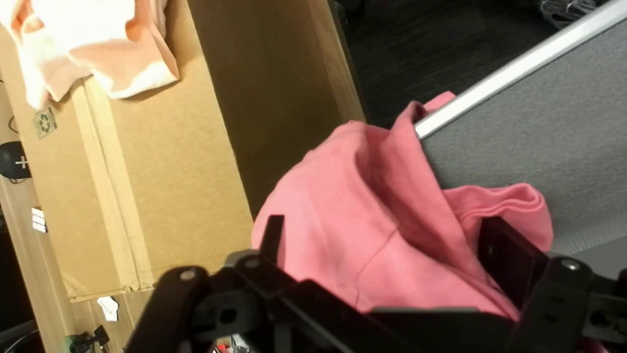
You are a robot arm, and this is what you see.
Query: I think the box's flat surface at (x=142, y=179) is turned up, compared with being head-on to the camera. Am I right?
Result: no
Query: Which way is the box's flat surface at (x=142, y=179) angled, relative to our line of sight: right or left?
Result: left
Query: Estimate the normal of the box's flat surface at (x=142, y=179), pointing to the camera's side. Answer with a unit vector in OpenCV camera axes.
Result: [-0.48, 0.12, -0.87]
